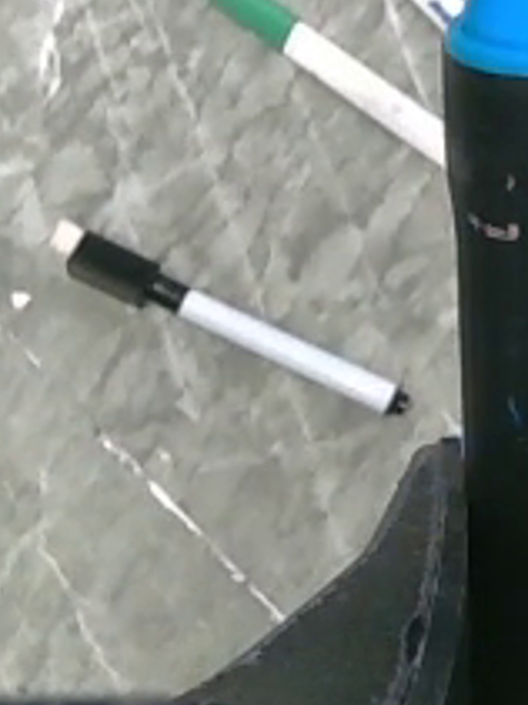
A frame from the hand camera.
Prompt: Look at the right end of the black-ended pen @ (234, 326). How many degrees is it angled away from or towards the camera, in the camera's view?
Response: 4° towards the camera.

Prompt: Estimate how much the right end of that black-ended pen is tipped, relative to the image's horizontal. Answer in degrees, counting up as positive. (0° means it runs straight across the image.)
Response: -25

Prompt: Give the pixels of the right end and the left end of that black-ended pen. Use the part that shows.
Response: (405, 406) and (50, 240)

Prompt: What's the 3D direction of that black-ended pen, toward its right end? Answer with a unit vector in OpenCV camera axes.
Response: x=0.90, y=0.43, z=-0.03

